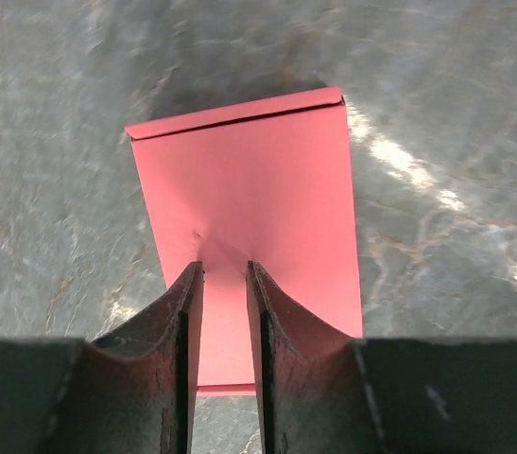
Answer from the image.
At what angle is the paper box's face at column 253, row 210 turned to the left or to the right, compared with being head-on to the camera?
left by 4 deg
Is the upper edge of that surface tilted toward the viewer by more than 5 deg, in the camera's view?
yes
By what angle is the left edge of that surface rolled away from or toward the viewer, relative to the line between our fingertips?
away by 8 deg
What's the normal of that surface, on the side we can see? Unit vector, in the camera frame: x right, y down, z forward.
[-0.05, 0.35, -0.94]
